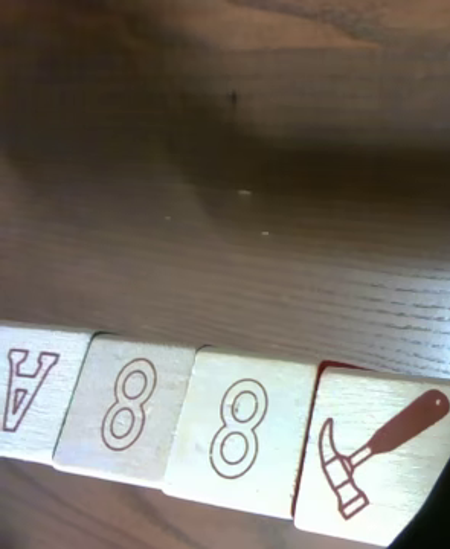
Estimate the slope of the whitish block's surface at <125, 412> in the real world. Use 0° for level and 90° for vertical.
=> 32 deg
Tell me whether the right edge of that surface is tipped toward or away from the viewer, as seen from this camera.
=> toward
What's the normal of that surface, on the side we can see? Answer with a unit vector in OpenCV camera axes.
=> [-0.65, -0.28, -0.70]
